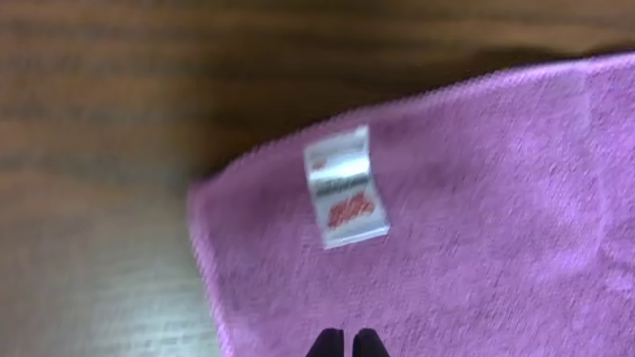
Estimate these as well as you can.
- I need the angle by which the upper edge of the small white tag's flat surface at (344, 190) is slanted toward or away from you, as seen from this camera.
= 7° toward me
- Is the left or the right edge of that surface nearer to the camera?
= The left edge
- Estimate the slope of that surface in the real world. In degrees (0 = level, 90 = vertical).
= 1°
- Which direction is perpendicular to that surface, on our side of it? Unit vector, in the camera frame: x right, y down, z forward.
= [0.12, 0.08, -0.99]
